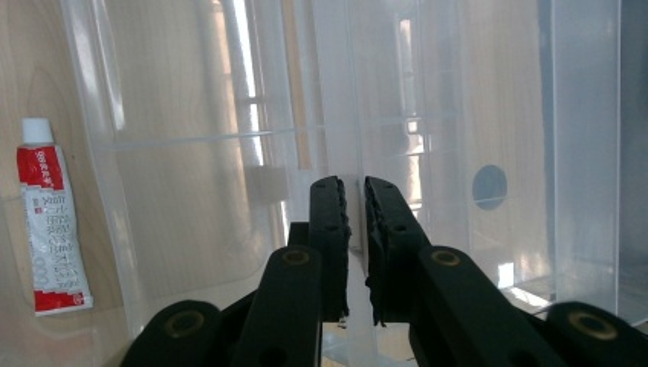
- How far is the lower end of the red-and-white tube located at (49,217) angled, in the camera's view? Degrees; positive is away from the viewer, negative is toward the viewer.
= 10
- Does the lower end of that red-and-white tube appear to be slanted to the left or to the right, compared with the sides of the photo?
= right
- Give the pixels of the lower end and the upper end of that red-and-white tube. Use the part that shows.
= (64,315) and (35,118)
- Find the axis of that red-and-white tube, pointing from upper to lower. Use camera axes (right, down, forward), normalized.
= [0.03, 0.99, 0.13]
